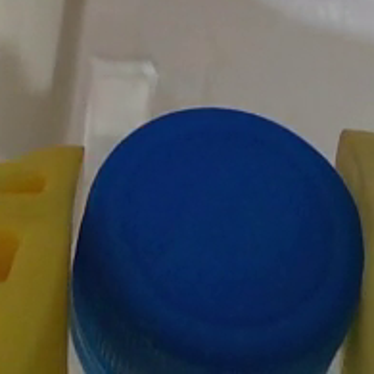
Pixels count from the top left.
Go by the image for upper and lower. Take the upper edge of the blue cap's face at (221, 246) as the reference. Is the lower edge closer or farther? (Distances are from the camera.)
Closer.
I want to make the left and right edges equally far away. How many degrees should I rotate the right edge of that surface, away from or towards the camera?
Turn it 2 degrees towards the camera.
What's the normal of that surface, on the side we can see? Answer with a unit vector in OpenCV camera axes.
x=-0.01, y=-0.46, z=-0.89
